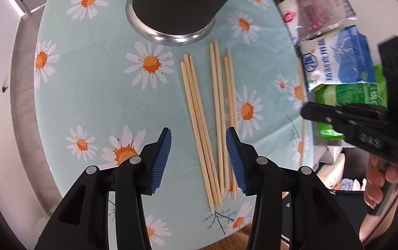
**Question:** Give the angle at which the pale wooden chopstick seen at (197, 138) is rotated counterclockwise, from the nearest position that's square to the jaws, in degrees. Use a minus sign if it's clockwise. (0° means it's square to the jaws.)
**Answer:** 12

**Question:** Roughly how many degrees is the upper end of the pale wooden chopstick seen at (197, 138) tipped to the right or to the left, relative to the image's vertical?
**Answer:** to the left by 12°

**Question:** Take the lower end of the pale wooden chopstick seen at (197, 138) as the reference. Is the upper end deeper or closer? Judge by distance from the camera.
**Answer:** closer

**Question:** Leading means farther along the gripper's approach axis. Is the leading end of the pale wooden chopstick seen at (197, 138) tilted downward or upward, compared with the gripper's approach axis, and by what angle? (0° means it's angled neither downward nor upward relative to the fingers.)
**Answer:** upward by 70°

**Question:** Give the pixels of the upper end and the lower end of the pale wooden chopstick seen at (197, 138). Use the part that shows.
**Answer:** (182, 61) and (213, 213)

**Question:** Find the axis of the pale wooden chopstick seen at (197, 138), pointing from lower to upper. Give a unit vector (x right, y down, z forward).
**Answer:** (-0.19, -0.97, -0.12)

